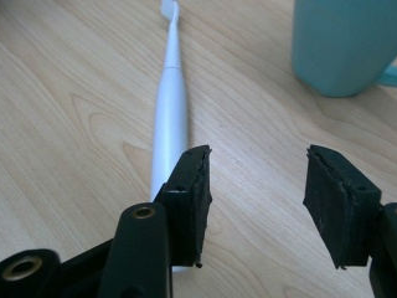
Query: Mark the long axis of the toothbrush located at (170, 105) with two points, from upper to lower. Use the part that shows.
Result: (176, 0) and (164, 200)
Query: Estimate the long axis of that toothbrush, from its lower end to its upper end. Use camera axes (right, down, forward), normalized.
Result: [0.00, -0.91, 0.41]
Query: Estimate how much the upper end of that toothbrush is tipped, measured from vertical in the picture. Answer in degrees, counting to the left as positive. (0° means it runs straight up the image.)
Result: -3
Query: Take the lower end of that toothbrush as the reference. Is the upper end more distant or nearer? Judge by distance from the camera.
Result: more distant
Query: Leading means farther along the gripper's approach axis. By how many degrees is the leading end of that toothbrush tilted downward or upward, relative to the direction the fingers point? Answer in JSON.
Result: {"direction": "up", "degrees": 48}
